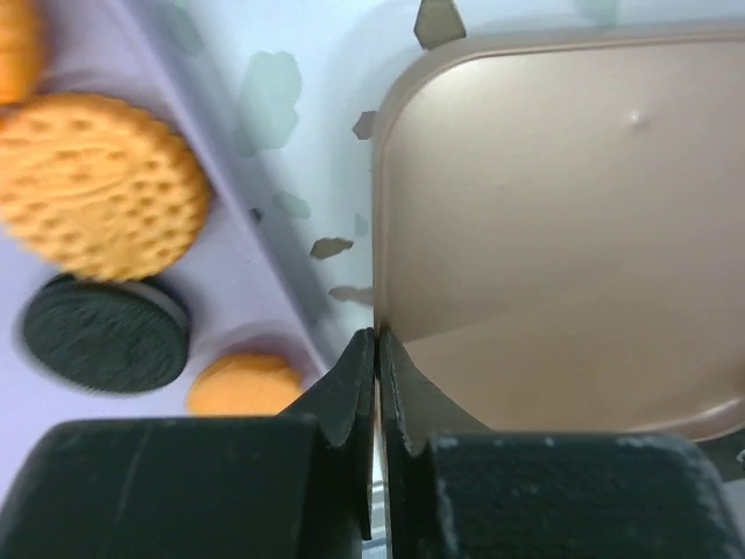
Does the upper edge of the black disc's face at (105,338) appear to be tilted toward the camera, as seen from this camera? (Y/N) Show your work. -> Normal (right, down, forward): x=0.07, y=0.57, z=-0.82
Result: Y
